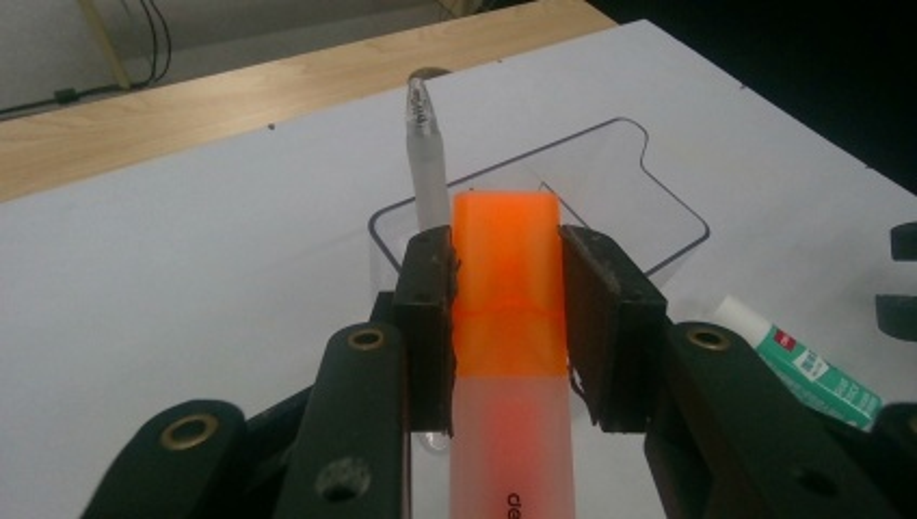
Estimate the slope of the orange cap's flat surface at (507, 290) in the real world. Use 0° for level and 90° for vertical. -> 18 degrees
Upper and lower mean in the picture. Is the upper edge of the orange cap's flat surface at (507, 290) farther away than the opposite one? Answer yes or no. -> Yes
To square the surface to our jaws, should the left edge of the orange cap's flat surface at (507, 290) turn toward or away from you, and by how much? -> Turn it away from me by 2 degrees
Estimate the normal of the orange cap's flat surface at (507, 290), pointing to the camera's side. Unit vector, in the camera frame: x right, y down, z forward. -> [0.03, -0.32, -0.95]
